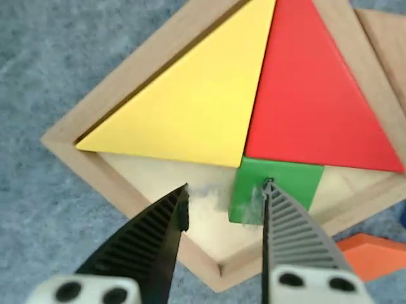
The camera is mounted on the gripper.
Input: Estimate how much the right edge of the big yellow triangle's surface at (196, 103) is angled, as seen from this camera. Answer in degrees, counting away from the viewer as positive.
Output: -2
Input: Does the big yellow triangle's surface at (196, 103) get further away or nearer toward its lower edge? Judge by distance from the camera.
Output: further away
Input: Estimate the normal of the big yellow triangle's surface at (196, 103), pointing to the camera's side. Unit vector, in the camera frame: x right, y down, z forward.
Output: x=-0.02, y=0.47, z=-0.88
